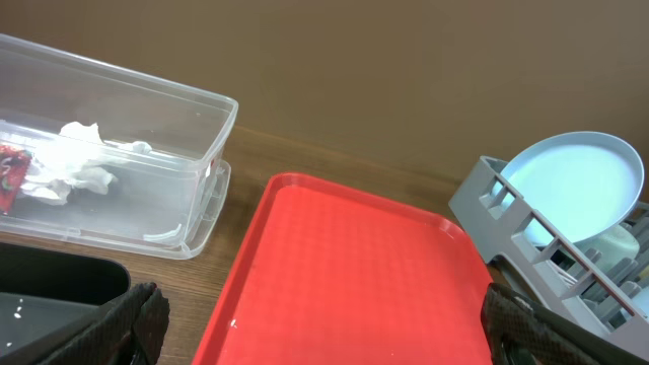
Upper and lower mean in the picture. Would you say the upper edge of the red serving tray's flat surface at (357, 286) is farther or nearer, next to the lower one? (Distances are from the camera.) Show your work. Normal (right, down, forward): [0.30, -0.82, -0.48]
Result: farther
